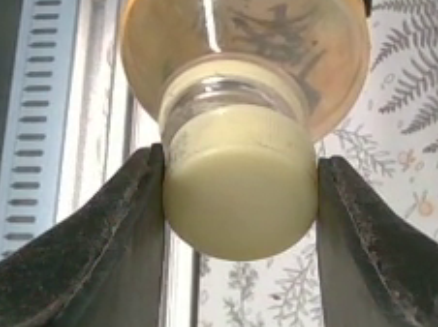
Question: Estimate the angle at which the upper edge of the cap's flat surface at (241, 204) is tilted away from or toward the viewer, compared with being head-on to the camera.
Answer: 37 deg toward

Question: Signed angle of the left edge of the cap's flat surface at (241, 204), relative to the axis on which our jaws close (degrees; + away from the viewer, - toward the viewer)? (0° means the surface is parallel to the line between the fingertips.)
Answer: -2

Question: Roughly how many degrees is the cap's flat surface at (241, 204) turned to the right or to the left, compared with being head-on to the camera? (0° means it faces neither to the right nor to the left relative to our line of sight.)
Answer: 2 deg right

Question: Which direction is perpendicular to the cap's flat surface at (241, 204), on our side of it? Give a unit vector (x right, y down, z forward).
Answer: x=0.00, y=0.55, z=-0.83

